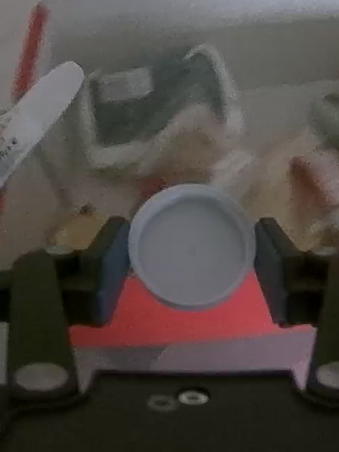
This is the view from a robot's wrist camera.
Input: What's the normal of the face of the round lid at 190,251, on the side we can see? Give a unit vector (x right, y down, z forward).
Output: x=0.00, y=-0.24, z=-0.97
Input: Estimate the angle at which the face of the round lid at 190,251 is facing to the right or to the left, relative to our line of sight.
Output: To the right by 2 degrees
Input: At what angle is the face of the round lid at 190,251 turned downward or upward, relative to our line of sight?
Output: Upward by 11 degrees
